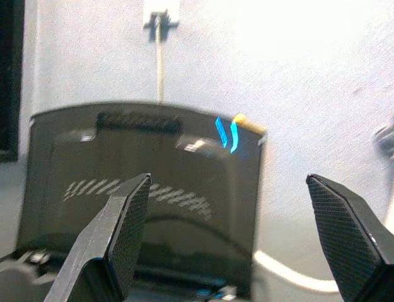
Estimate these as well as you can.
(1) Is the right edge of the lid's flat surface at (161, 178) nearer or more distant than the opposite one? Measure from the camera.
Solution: Nearer.
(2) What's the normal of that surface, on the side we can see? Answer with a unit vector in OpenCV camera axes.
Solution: [-0.14, 0.04, -0.99]
